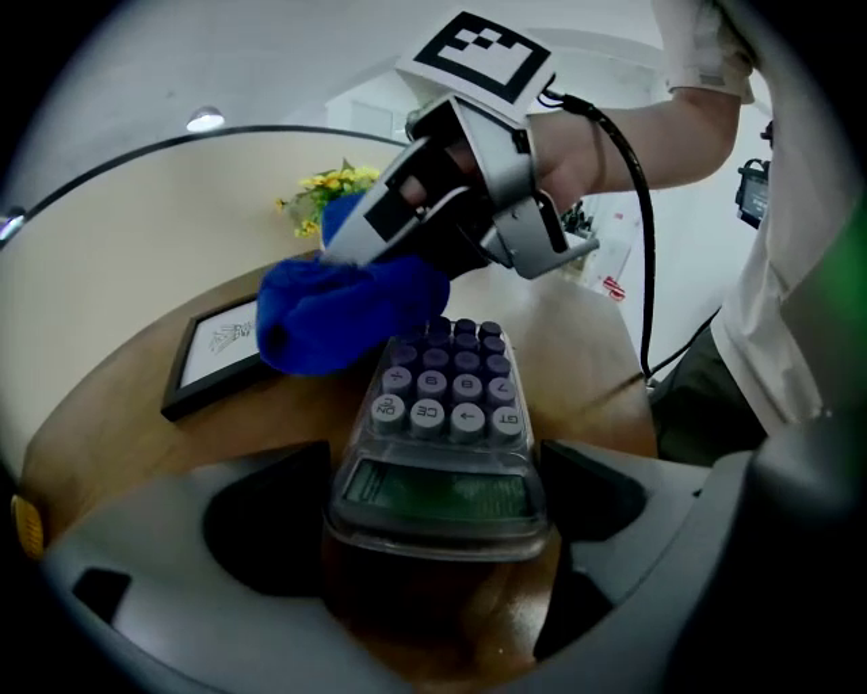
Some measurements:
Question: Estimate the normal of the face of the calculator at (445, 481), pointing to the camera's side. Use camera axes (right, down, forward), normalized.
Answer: (0.02, -0.81, -0.59)

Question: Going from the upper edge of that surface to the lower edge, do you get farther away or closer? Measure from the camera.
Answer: closer

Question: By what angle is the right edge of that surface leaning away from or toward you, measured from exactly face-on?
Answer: away by 3 deg

